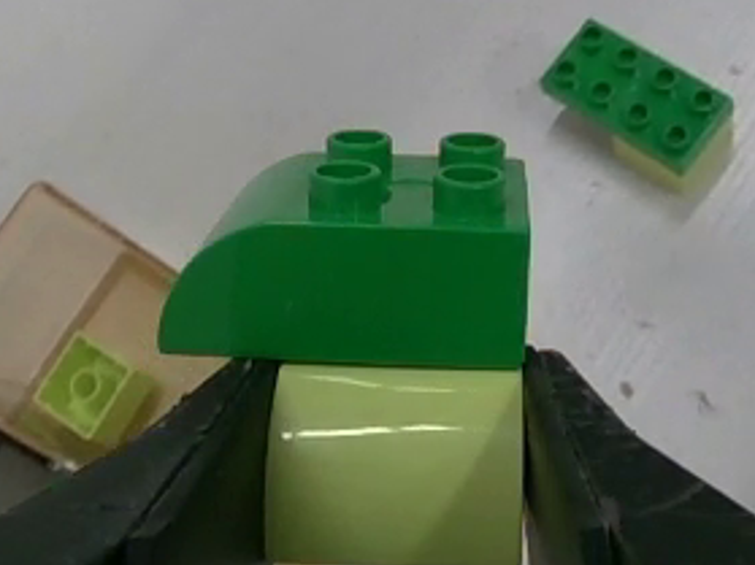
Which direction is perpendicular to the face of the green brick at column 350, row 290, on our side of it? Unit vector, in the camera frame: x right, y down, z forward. x=-0.17, y=0.25, z=-0.95
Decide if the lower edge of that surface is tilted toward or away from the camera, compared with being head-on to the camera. Away.
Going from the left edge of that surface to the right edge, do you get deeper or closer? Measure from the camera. Closer.
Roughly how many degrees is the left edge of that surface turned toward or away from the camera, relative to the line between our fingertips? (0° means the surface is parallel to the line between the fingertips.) Away by 7°.
